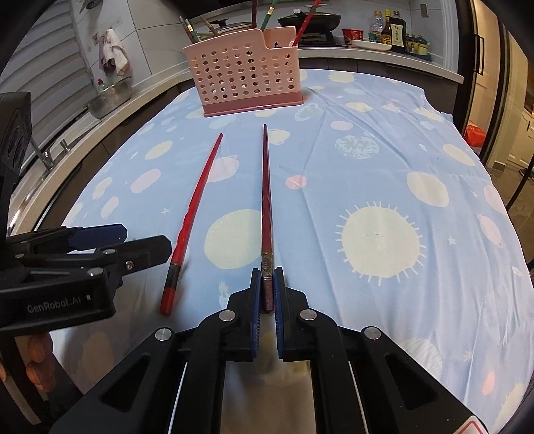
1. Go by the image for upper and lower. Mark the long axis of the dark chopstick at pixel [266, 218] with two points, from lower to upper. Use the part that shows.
[268, 313] and [265, 124]
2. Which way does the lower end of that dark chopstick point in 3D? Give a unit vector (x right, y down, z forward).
[0.01, 0.75, -0.66]
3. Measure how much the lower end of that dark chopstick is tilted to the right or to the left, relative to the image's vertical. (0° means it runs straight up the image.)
1° right.
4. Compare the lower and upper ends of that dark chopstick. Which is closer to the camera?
Lower.
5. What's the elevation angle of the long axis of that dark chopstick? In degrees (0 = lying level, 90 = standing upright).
1°.
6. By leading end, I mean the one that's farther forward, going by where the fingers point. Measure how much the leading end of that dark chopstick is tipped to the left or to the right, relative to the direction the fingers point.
1° left.
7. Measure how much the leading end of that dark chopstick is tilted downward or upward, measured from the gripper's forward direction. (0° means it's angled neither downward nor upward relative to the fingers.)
36° up.
